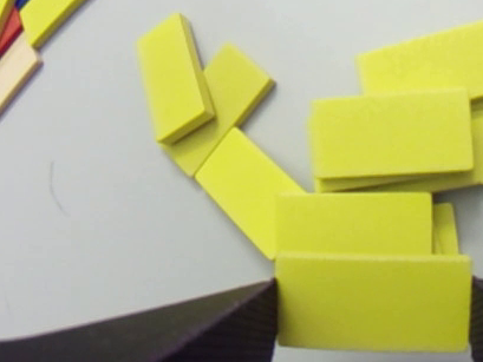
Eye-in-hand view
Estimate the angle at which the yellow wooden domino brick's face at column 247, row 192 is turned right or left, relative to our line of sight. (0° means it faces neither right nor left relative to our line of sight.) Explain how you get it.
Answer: Normal (right, down, forward): x=-0.44, y=-0.04, z=-0.89
Result: left by 26 degrees
